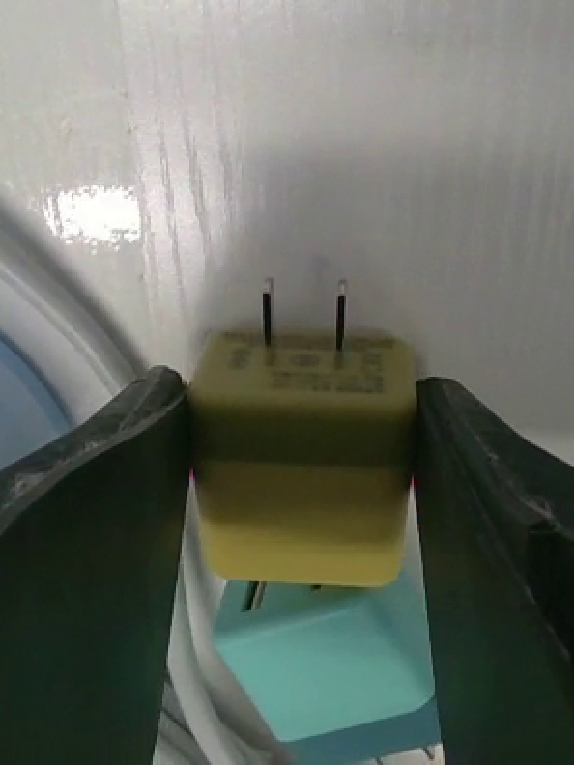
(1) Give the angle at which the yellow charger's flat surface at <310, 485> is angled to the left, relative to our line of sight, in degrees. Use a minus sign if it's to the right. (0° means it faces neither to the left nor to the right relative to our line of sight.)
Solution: 5
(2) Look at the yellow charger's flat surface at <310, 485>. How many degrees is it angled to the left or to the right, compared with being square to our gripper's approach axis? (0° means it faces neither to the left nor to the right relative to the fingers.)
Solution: To the left by 3 degrees.
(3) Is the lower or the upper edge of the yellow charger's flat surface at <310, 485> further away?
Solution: The lower edge.
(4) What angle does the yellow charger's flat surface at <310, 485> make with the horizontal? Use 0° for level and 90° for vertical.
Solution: 4 degrees.
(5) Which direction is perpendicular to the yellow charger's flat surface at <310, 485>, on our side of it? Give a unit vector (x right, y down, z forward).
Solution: x=-0.09, y=0.54, z=-0.84
